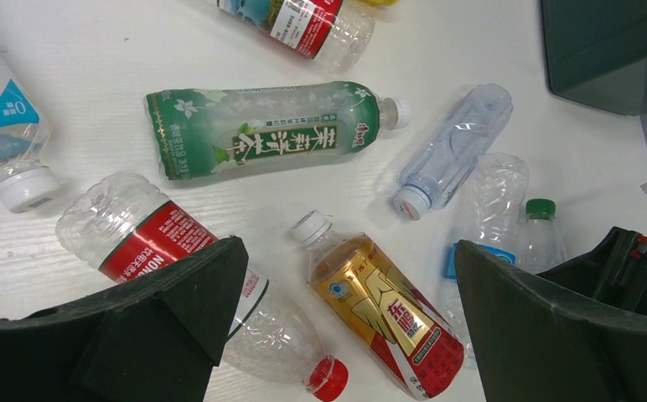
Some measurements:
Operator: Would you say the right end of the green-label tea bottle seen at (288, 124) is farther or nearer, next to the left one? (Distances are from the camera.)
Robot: farther
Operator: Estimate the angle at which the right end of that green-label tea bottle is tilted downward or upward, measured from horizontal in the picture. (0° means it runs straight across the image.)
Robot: 6° up
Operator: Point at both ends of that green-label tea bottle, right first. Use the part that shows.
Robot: (409, 111) and (154, 139)
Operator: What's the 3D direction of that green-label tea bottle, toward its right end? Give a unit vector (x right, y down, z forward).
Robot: [0.91, -0.20, 0.36]
